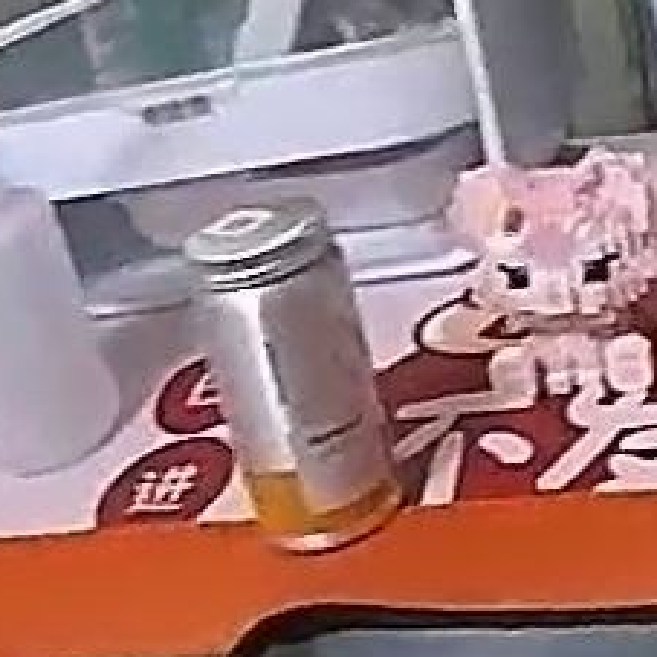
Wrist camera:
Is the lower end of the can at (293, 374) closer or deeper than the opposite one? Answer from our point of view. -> deeper
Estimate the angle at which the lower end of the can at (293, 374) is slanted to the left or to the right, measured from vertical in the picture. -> 14 degrees right
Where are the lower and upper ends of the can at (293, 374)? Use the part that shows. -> (338, 544) and (251, 203)
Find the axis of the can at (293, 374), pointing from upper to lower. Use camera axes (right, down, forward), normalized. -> (0.23, 0.90, 0.37)
